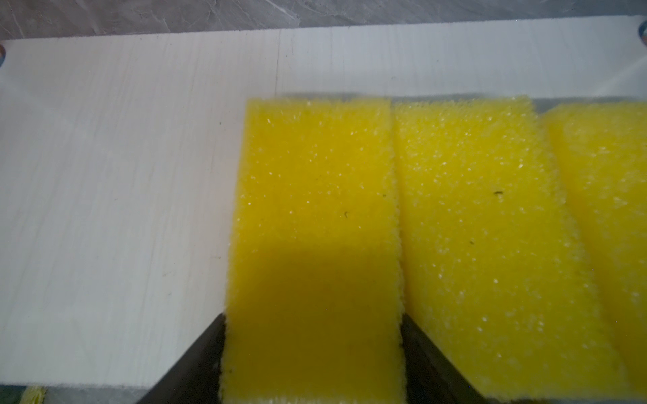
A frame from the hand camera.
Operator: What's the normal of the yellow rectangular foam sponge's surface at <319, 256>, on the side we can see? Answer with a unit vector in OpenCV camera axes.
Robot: (-0.02, -0.31, -0.95)
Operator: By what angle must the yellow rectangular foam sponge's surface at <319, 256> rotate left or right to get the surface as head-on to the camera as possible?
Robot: turn it right by 2°
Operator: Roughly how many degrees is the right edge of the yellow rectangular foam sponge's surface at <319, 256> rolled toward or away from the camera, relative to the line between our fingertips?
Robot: toward the camera by 4°
